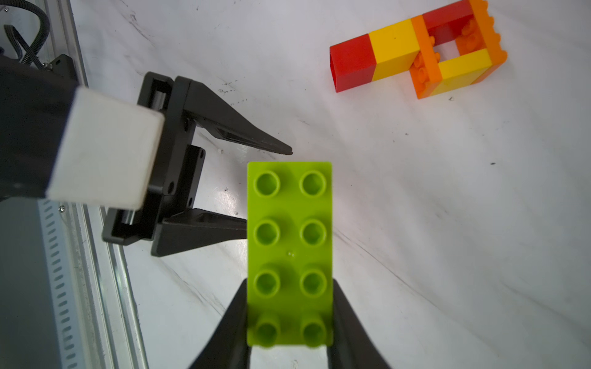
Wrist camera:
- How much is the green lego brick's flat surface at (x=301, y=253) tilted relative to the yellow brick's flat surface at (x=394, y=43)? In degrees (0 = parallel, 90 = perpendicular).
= 11°
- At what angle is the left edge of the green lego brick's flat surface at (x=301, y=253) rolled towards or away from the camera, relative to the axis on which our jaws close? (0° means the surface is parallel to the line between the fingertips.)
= 1° away
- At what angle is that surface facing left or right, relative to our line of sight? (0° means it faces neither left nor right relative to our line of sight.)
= 3° right
